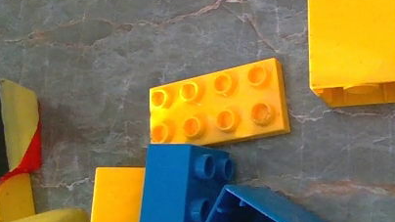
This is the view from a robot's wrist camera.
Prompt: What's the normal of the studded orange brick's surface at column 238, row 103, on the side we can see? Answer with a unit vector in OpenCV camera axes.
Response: [-0.50, -0.19, -0.85]

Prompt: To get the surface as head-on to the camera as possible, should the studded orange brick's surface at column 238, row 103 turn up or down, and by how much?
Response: Turn it 13 degrees down

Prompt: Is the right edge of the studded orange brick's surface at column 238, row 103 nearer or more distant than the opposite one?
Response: Nearer

